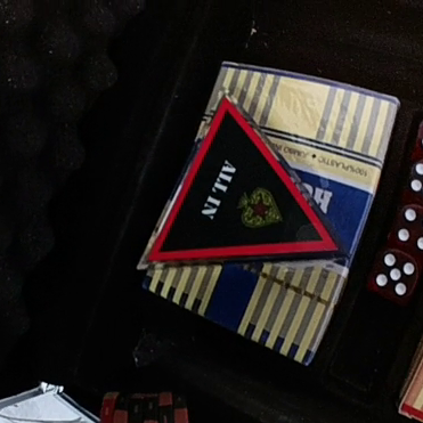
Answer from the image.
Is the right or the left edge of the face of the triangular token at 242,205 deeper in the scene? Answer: Left.
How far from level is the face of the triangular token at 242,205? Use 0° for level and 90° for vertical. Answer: 2°.
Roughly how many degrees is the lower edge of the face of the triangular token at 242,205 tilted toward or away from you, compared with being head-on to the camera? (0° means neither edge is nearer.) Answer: Toward by 14°.
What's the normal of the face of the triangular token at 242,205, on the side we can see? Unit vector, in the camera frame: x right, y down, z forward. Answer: x=-0.36, y=-0.22, z=-0.91
